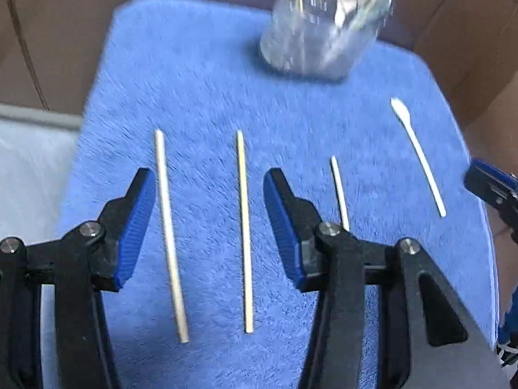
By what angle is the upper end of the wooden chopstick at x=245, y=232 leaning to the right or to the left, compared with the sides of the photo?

To the left by 3°

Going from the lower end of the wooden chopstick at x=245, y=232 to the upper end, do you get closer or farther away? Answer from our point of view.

Farther away

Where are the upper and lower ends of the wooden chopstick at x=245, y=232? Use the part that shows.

x=239, y=130 and x=249, y=333

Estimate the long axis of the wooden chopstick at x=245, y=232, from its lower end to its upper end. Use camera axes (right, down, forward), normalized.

(-0.09, -0.94, 0.33)

